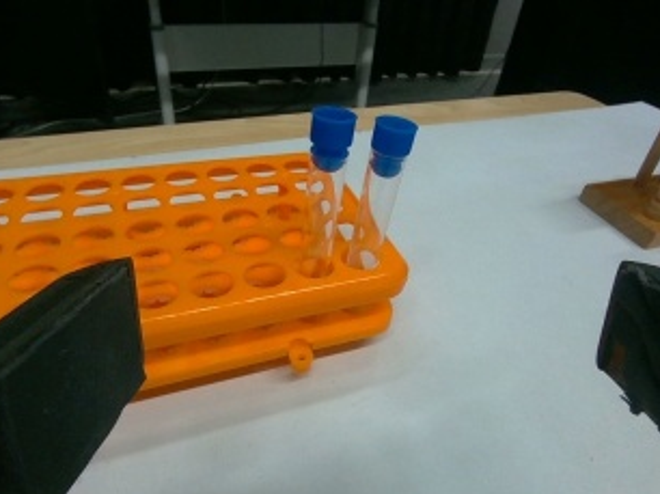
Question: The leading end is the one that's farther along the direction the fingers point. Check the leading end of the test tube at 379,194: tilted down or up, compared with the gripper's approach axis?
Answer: down

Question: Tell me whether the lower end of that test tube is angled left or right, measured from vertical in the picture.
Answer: left

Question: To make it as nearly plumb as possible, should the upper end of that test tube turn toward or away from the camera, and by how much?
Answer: turn it away from the camera by 3 degrees

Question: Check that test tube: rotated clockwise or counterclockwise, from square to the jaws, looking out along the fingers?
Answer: clockwise

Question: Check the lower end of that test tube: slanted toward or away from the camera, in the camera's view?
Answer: away

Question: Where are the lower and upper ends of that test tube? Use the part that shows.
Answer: 360,268 and 398,117

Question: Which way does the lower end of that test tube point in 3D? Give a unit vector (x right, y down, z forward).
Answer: x=-0.14, y=0.74, z=0.65

